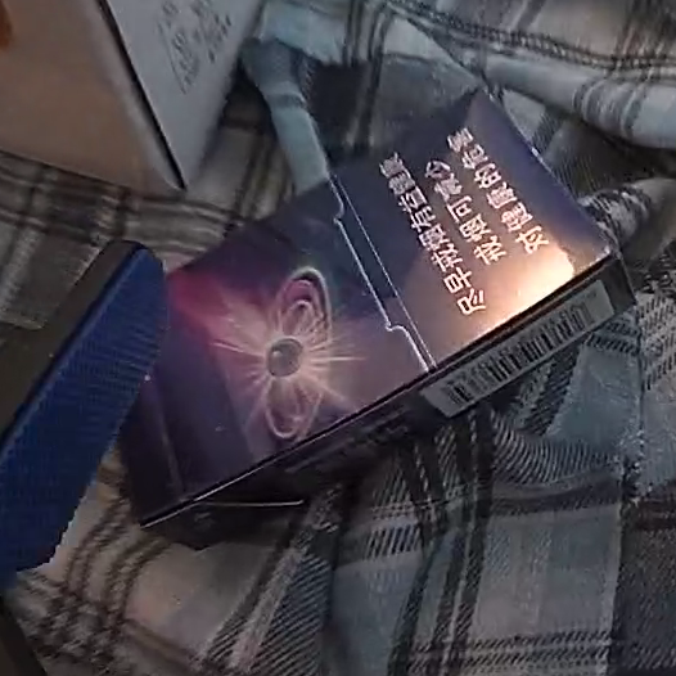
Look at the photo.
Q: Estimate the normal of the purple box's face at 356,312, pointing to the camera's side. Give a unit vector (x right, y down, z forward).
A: (-0.38, -0.34, -0.86)
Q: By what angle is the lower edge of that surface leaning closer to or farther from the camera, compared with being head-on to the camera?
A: Closer by 23°.
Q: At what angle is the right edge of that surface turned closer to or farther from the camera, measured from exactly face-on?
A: Closer by 23°.
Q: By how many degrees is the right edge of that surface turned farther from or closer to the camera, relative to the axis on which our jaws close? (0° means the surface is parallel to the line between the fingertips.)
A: Closer by 15°.
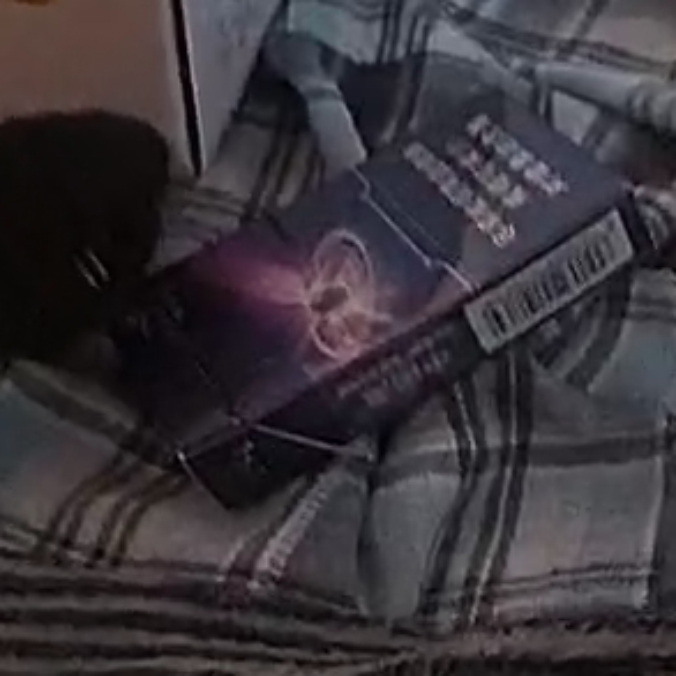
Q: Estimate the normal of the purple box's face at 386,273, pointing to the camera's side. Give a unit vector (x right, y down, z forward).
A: (-0.32, -0.56, -0.77)
